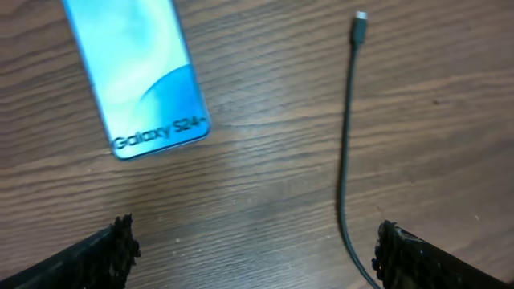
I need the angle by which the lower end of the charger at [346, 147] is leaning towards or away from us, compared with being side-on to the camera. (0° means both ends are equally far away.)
0°.
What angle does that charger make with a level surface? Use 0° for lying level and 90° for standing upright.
0°.
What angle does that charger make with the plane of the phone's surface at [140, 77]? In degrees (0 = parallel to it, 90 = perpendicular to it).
0°.
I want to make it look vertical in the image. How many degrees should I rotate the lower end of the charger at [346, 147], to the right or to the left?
Turn it 3° right.
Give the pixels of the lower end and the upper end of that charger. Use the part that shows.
[338, 281] and [352, 12]
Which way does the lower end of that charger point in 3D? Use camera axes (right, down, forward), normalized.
x=-0.05, y=1.00, z=0.01
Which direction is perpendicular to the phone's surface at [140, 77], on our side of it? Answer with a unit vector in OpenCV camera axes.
x=0.14, y=0.02, z=-0.99
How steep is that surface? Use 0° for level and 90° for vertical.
1°.
